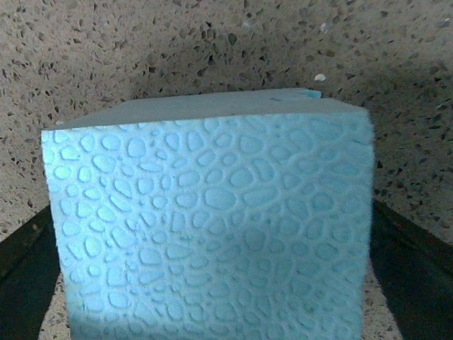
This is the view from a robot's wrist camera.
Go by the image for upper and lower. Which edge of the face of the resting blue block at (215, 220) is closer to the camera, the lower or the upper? upper
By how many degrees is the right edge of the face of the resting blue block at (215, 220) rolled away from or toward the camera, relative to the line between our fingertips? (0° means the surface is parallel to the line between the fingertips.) toward by 7°
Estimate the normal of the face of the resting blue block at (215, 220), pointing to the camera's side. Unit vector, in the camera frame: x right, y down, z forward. [0.02, 0.27, -0.96]
